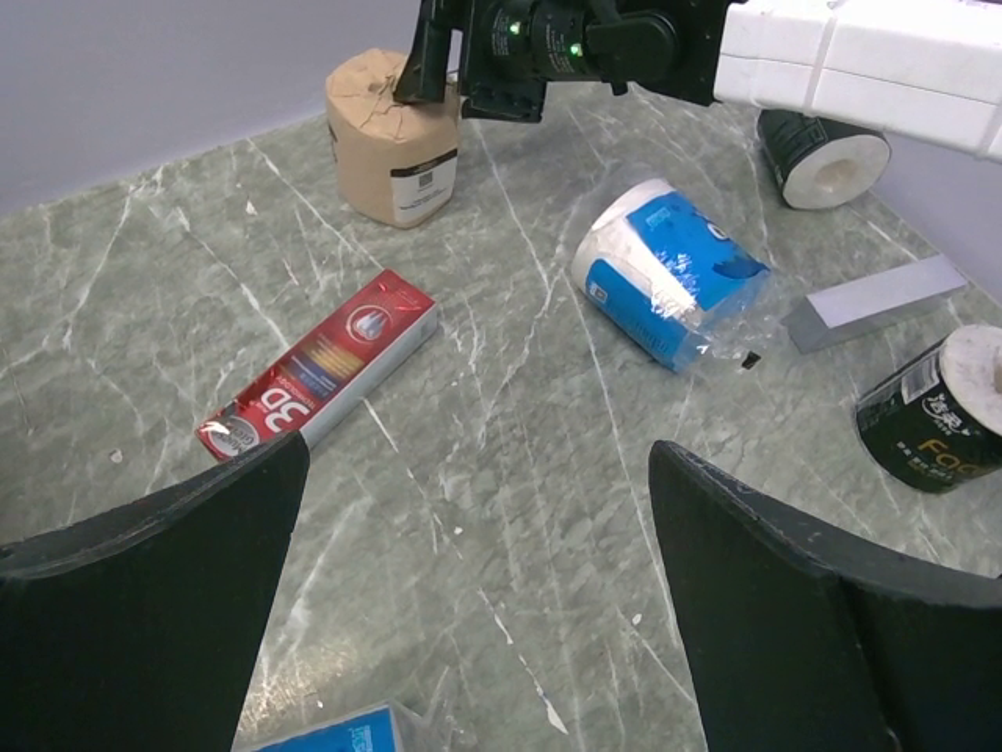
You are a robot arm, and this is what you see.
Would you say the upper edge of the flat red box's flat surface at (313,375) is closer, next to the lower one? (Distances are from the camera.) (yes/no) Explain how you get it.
Normal (right, down, forward): x=0.11, y=-0.44, z=-0.89
Result: no
